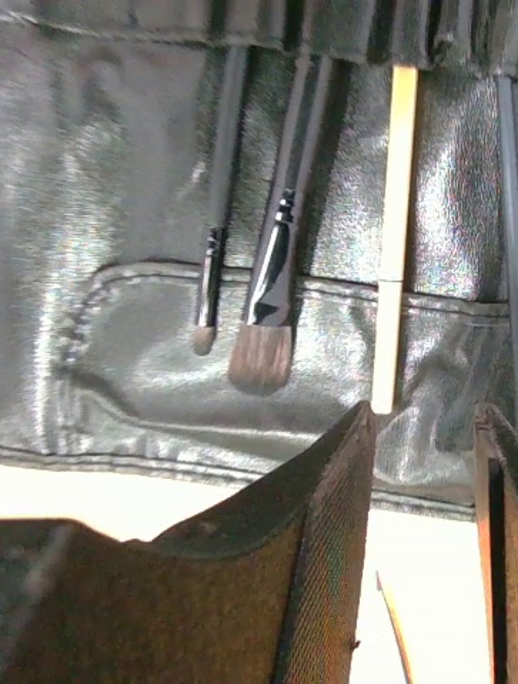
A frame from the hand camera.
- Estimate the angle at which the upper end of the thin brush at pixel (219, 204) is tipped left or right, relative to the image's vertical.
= Right by 7°.
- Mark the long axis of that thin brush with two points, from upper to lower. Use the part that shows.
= (238, 45) and (201, 354)
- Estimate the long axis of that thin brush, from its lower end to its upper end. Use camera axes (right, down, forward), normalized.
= [0.13, -0.94, -0.31]
